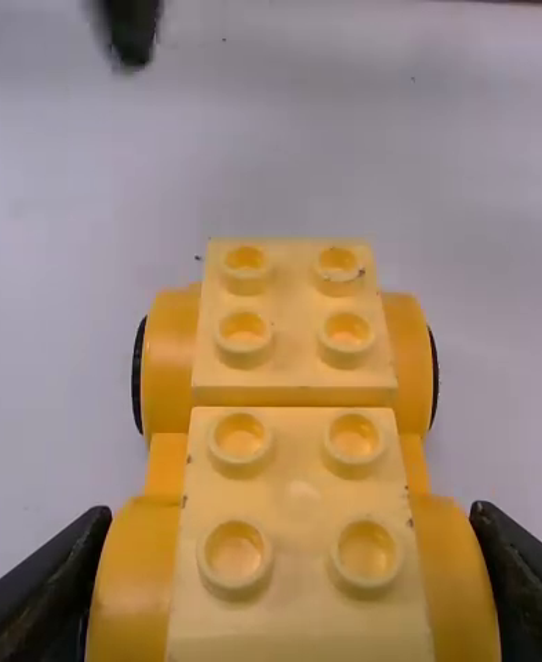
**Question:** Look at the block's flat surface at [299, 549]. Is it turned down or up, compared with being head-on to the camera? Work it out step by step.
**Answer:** Normal (right, down, forward): [-0.03, -0.64, -0.77]
Result: up

